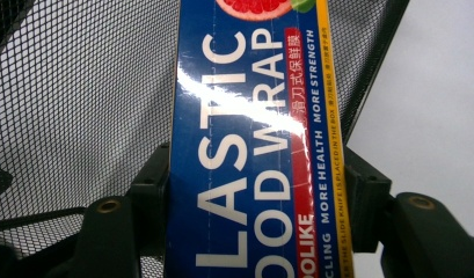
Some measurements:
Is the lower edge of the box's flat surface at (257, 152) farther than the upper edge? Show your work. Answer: Normal (right, down, forward): x=-0.03, y=-0.22, z=-0.97
Result: No
